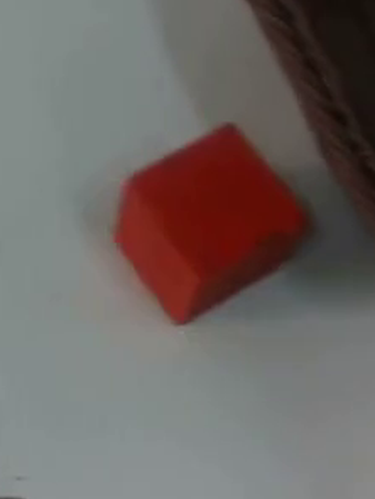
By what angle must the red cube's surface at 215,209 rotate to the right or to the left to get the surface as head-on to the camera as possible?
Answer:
turn it 11° left
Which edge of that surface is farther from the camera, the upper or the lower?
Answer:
upper
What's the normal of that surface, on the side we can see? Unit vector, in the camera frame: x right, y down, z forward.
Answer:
[0.14, -0.44, -0.89]
